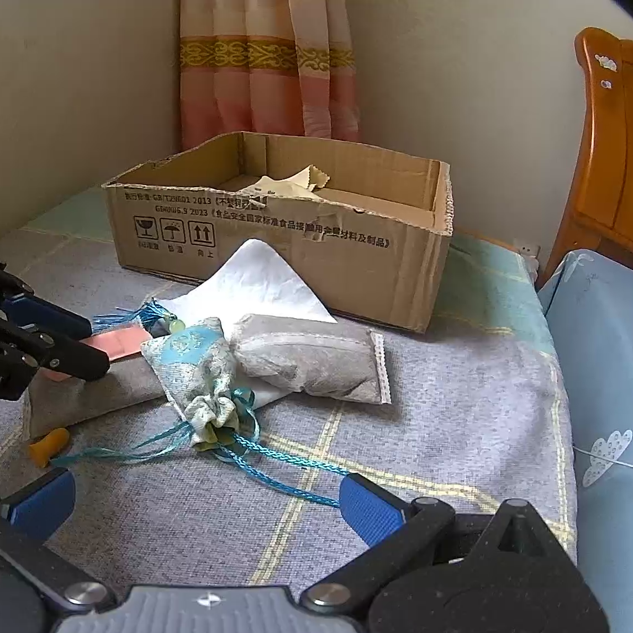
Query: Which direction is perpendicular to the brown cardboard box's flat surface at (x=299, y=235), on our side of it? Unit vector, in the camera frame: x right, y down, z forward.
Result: (-0.27, 0.54, -0.80)
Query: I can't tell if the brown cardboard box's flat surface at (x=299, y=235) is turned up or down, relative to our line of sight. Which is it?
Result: down
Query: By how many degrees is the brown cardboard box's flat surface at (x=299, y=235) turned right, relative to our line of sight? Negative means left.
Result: -19
